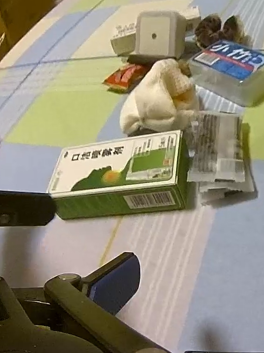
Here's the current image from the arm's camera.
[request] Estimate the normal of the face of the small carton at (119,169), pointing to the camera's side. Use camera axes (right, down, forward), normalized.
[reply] x=-0.36, y=-0.61, z=-0.70
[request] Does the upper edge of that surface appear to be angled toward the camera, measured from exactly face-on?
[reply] no
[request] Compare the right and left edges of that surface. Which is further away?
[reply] the left edge
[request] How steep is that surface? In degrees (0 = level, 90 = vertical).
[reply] 0 degrees
